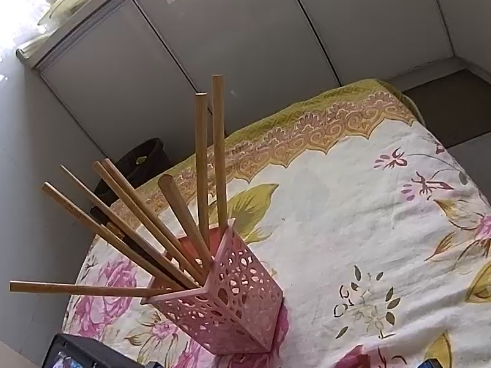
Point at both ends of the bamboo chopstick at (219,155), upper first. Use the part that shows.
(217,74) and (223,237)
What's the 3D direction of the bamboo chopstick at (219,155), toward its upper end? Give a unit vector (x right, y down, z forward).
x=-0.03, y=-0.94, z=-0.35
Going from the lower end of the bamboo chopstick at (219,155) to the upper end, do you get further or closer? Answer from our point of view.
Closer
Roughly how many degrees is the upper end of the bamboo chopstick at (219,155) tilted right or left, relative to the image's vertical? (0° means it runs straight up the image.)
2° left
